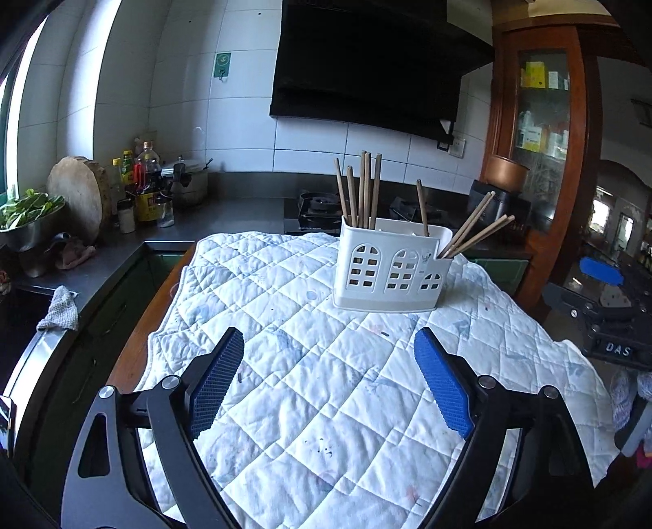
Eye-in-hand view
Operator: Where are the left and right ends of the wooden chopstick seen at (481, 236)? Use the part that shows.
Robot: (447, 257) and (513, 214)
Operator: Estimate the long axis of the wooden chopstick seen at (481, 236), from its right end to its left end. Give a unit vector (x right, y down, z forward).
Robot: x=-0.49, y=0.44, z=0.75
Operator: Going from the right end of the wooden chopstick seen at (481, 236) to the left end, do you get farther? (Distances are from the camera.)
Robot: Yes.
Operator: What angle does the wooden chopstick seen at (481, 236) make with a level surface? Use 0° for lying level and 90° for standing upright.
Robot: 51°.
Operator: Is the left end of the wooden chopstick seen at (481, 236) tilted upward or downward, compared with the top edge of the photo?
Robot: Downward.
